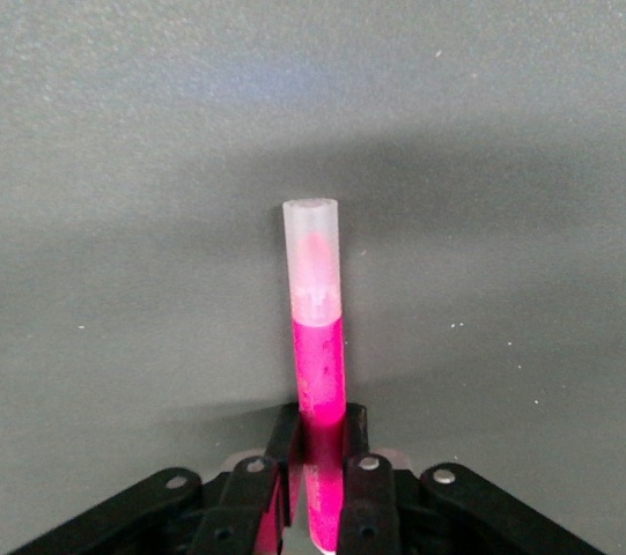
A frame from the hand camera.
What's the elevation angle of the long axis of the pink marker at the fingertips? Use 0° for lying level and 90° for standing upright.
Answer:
1°
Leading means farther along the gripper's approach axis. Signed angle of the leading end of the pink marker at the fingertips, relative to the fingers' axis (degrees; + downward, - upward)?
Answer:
75
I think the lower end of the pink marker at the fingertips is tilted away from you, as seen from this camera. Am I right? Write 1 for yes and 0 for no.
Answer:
1
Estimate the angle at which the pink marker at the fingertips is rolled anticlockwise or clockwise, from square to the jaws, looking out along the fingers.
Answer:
0°
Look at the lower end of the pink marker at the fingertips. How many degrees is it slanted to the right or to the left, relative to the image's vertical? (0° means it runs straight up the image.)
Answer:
3° to the right
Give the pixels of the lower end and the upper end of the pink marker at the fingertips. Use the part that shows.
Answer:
(329, 552) and (310, 199)
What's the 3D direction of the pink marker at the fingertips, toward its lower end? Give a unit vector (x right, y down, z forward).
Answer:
(0.05, 0.94, 0.33)
